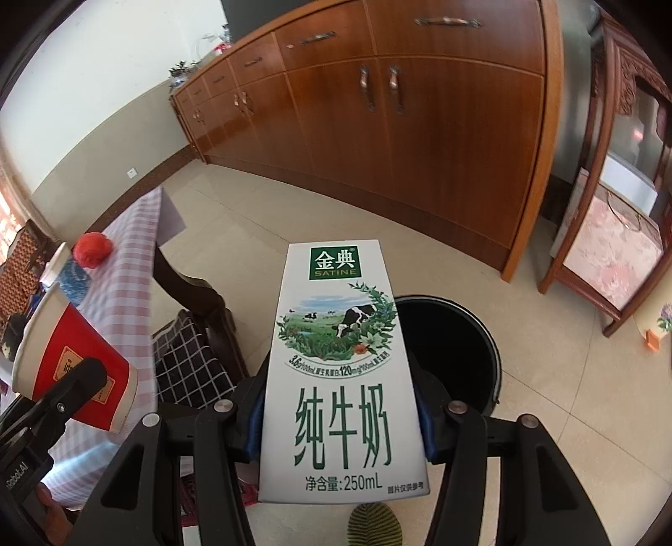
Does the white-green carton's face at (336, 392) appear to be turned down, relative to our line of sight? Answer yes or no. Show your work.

Normal (right, down, forward): x=-0.06, y=-0.74, z=-0.67
Result: No

